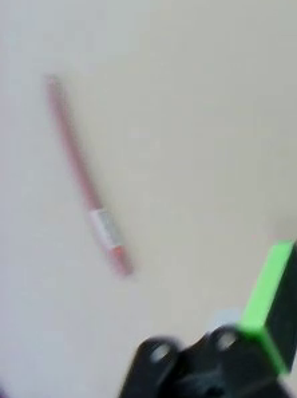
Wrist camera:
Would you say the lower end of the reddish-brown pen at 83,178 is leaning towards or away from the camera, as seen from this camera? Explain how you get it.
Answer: Ends: lower 127,275; upper 49,76
Axis, upper to lower (right, down, forward): x=0.42, y=0.90, z=-0.12
Result: Towards the camera
